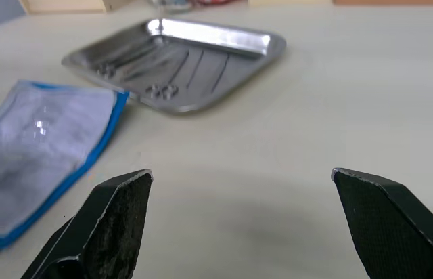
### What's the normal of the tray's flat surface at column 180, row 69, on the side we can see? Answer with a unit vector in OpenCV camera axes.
[-0.14, -0.77, -0.62]

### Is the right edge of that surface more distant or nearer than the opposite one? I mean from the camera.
nearer

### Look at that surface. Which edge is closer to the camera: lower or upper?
lower

